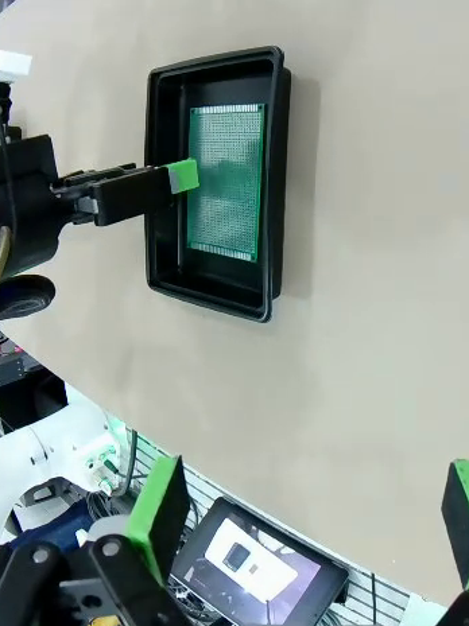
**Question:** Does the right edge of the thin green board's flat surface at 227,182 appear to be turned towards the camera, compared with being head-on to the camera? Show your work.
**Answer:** Normal (right, down, forward): x=-0.69, y=0.24, z=-0.68
Result: Yep.

